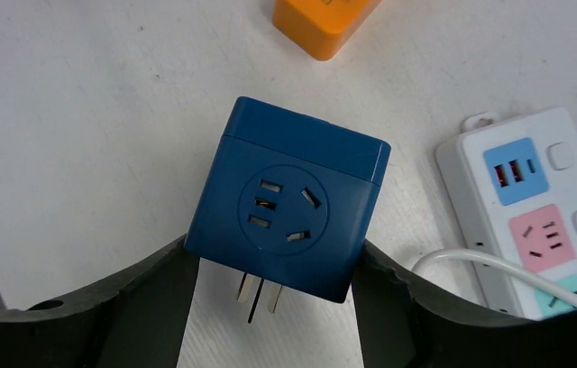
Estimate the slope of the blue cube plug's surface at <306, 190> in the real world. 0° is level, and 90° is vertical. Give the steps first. Normal (right, down, forward): [-0.02, -0.12, -0.99]
Up: [0.10, -0.17, -0.98]
Result: 7 degrees.
